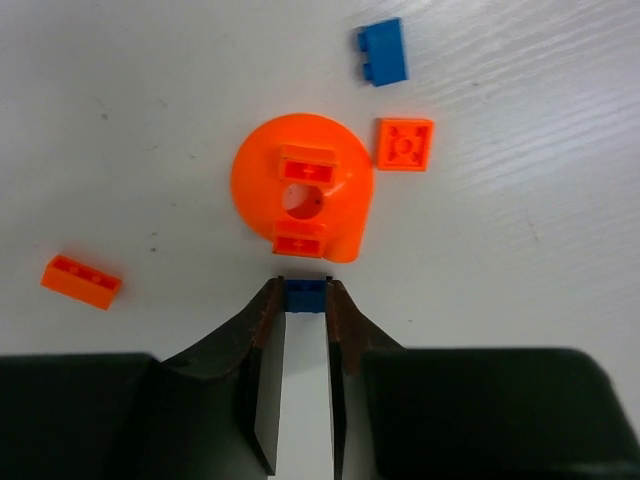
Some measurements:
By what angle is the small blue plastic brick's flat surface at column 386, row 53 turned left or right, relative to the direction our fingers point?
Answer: 0 degrees
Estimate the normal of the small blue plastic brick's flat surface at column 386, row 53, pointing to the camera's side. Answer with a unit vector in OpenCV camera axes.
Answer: x=0.00, y=0.46, z=-0.89
